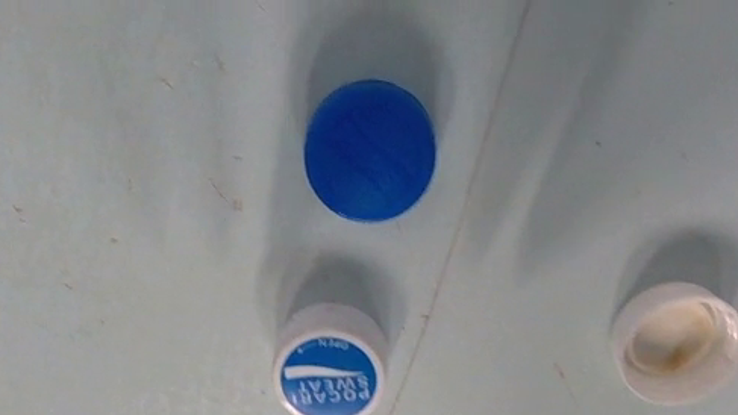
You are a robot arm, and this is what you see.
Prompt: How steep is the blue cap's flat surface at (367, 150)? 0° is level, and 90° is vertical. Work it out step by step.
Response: Normal (right, down, forward): [-0.07, 0.16, -0.98]
Up: [0.00, 0.25, -0.97]
Result: 7°

